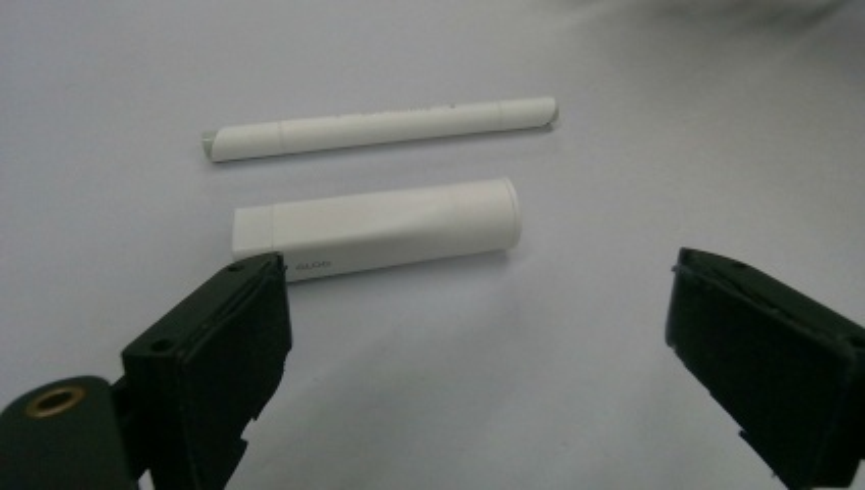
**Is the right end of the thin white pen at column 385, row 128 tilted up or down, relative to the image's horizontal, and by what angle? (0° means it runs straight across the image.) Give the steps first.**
Ends: right column 558, row 109; left column 204, row 149
Result: 6 deg up

